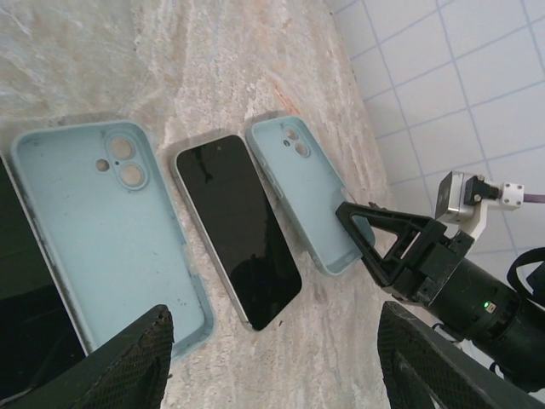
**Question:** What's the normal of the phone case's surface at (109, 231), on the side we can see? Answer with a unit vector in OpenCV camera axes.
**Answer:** [0.71, -0.22, -0.67]

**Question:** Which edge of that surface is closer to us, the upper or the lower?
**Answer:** lower

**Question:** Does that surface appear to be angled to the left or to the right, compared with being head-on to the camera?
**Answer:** right

